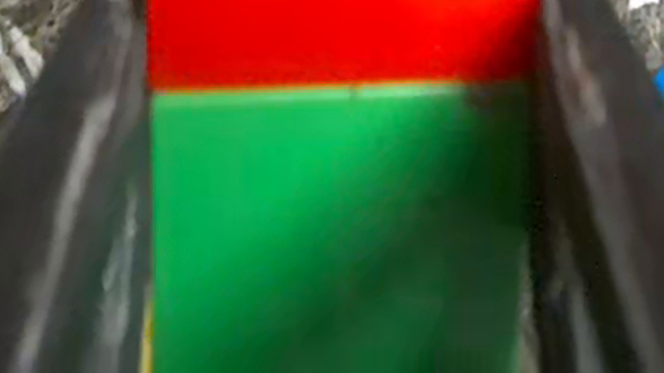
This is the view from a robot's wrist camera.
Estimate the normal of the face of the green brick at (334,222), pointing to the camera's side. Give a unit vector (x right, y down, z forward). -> x=0.01, y=0.64, z=-0.77
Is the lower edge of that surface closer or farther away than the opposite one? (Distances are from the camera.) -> farther away
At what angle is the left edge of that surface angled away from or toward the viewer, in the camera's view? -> toward by 1°
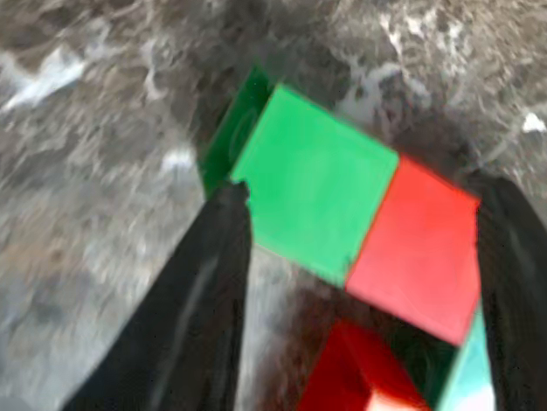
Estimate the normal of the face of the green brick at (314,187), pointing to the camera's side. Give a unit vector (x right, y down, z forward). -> x=0.24, y=0.38, z=-0.89
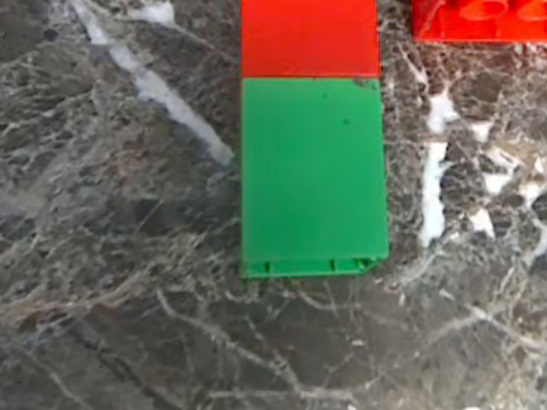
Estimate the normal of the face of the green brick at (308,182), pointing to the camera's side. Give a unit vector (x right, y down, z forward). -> x=0.05, y=-0.18, z=-0.98
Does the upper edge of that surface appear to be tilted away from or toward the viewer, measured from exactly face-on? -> away
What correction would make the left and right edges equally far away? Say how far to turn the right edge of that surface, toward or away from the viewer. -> turn it toward the viewer by 5°
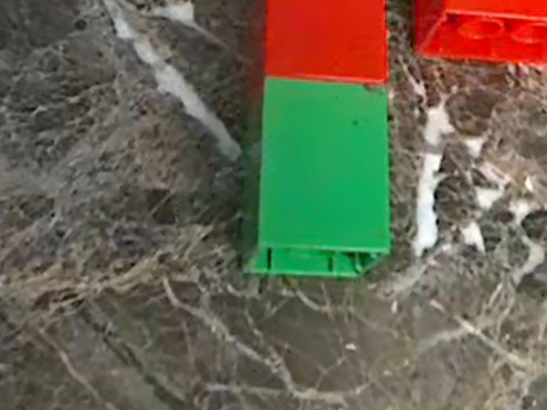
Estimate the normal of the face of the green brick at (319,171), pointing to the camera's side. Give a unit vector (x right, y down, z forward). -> x=0.14, y=-0.22, z=-0.96
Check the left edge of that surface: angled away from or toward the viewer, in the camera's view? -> toward
